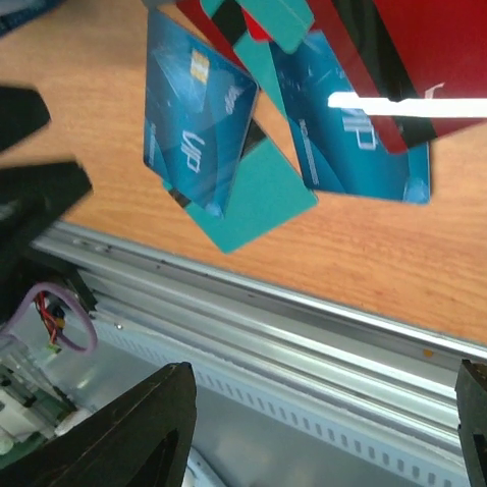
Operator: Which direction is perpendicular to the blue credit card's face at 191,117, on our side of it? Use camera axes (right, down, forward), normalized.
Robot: x=-0.58, y=0.59, z=-0.56
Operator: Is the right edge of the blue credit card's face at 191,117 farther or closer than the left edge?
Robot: Closer
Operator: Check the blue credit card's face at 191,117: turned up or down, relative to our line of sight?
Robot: Down
